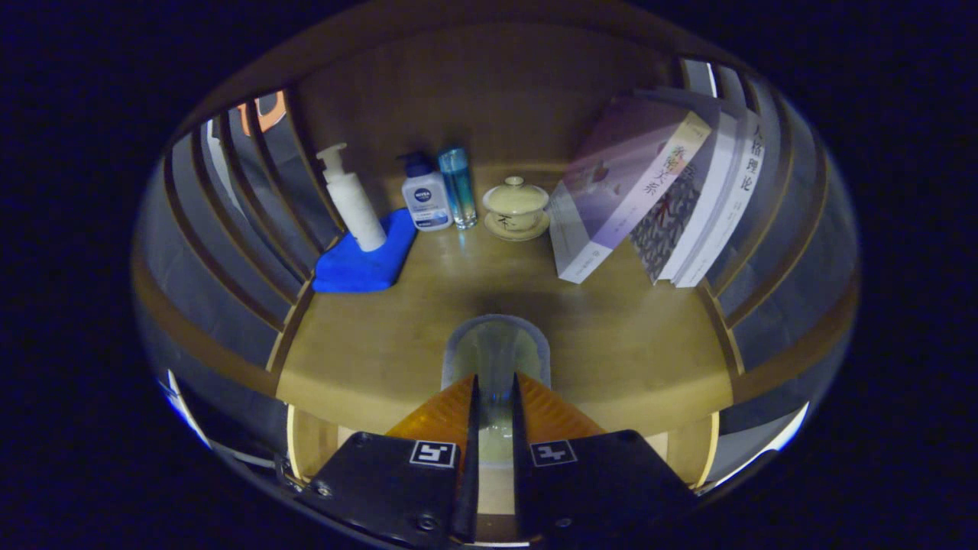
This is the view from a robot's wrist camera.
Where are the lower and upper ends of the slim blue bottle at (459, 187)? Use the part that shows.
(467, 229) and (451, 147)
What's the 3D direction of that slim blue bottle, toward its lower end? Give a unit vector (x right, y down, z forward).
(0.08, 0.57, 0.82)
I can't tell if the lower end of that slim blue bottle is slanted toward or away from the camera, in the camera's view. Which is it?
away
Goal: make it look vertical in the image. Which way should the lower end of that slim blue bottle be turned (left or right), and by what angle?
turn it left by 11°
